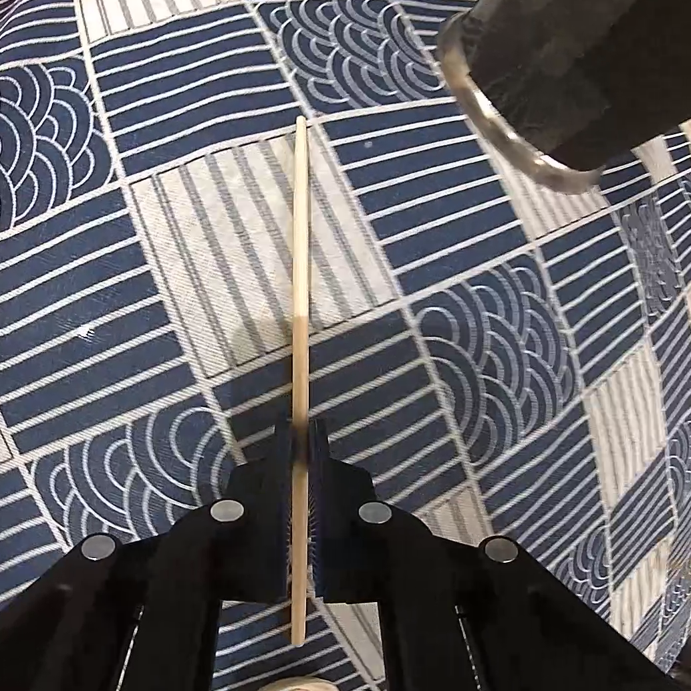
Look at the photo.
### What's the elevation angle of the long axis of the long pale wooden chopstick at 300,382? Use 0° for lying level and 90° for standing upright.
2°

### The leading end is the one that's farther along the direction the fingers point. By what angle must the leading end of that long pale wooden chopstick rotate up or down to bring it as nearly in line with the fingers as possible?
Turn it 68° down

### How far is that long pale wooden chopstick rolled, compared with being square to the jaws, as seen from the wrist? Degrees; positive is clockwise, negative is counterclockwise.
0

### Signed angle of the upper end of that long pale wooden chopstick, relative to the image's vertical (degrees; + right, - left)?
0

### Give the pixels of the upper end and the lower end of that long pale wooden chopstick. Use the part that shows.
300,116 and 299,645

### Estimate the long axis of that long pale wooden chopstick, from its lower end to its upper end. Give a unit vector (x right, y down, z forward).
[-0.01, -1.00, 0.07]

